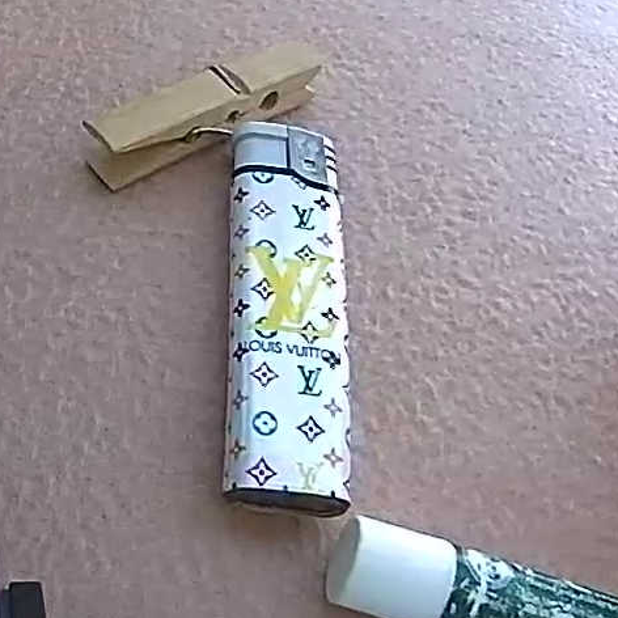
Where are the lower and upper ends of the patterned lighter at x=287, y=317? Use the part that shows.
x=285, y=514 and x=277, y=121

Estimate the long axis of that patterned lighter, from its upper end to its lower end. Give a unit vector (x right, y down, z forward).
[0.03, 0.86, -0.51]

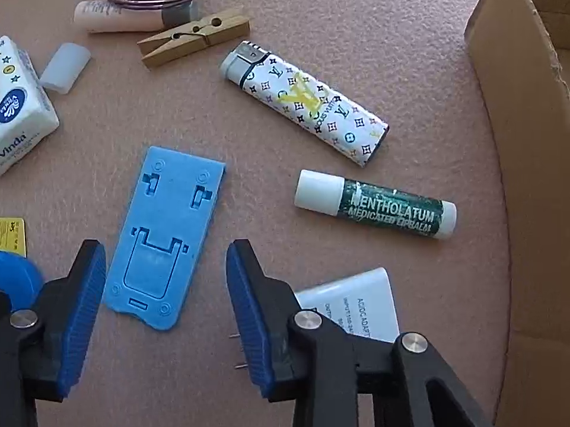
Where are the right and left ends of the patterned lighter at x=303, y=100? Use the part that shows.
x=376, y=152 and x=227, y=53

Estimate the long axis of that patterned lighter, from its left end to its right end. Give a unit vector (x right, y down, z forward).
[0.78, 0.62, -0.11]

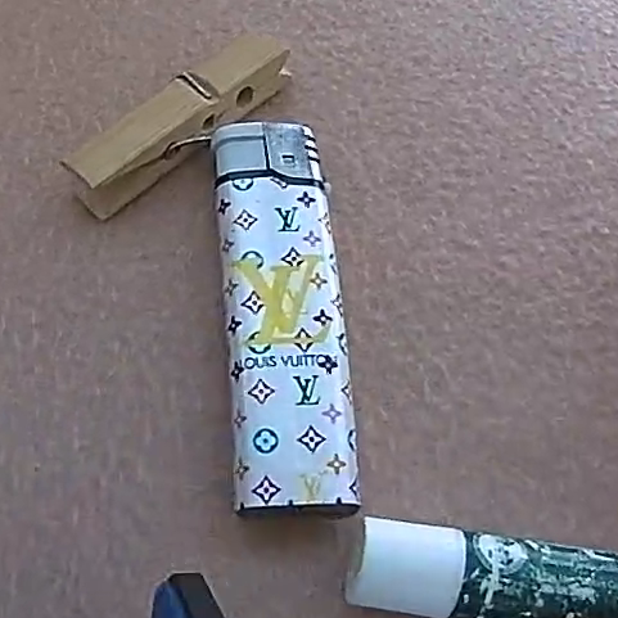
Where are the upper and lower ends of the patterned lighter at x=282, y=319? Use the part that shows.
x=256, y=120 and x=295, y=518

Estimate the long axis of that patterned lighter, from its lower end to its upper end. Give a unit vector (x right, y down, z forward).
[-0.10, -0.90, 0.42]

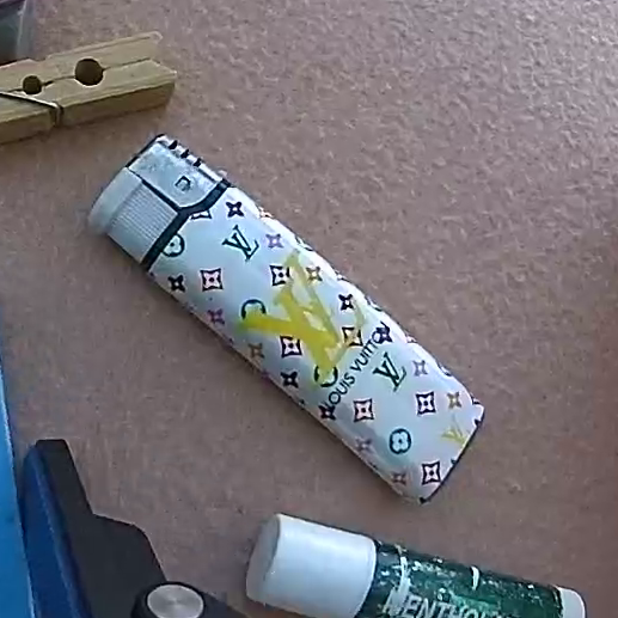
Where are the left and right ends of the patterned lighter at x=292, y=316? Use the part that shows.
x=117, y=172 and x=456, y=469

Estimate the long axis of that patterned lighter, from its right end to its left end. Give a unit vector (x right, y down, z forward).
[-0.77, -0.64, -0.08]

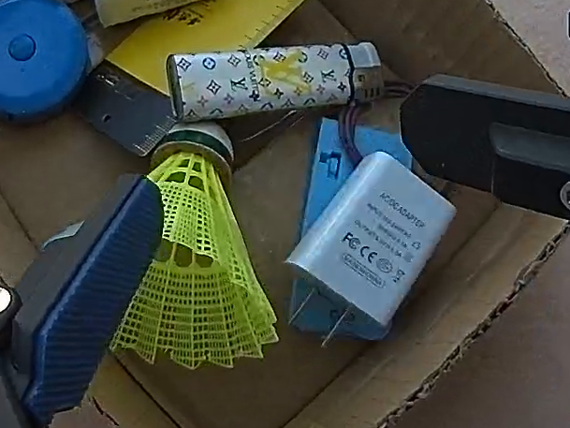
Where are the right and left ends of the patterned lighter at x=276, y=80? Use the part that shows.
x=382, y=66 and x=169, y=93

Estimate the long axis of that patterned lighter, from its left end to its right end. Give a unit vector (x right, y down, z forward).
[0.87, -0.24, 0.43]

